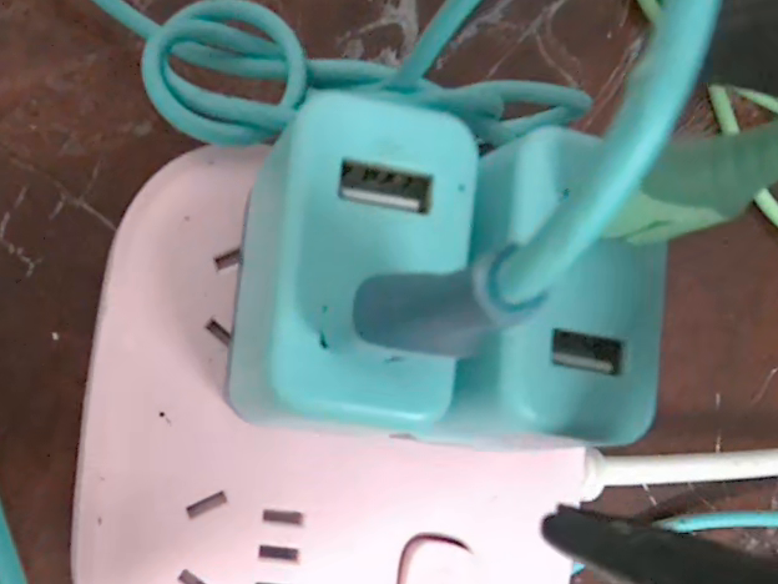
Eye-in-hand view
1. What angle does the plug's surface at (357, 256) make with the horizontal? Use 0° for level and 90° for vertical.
2°
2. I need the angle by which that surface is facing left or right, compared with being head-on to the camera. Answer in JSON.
{"direction": "right", "degrees": 17}
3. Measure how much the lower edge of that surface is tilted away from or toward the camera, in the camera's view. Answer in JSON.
{"direction": "toward", "degrees": 11}
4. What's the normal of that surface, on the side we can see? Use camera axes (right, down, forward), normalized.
(0.33, -0.14, -0.93)
